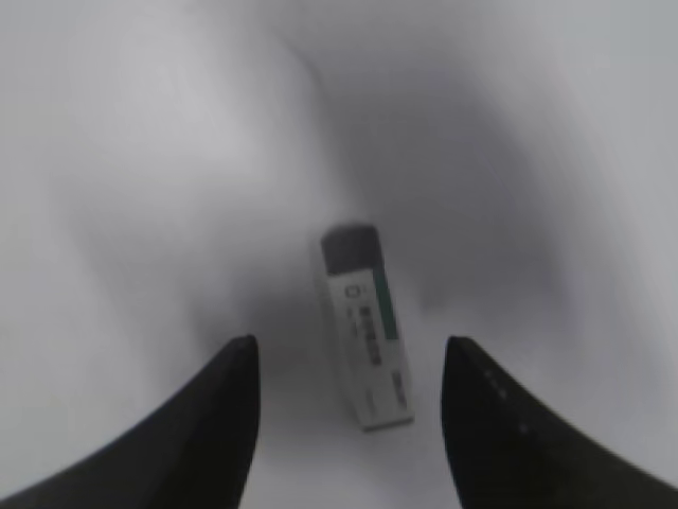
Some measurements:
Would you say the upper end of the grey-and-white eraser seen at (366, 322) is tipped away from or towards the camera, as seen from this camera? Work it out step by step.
Ends: upper (346, 225); lower (387, 426)
Axis, lower to upper (right, down, forward): (-0.20, -0.93, -0.31)
Result: Towards.
